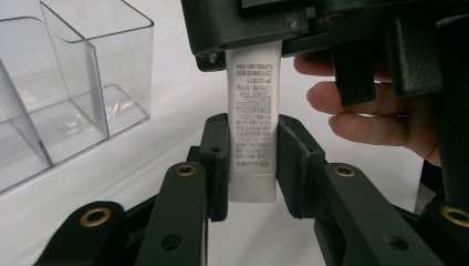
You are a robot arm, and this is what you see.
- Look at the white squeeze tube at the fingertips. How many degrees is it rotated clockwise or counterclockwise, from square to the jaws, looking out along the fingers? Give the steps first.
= Ends: upper (252, 42); lower (252, 201)
Axis, lower to upper (right, down, forward): x=-0.01, y=-0.99, z=-0.14
Fingers: x=0.00, y=-0.30, z=0.95
Result: 1 degree CCW
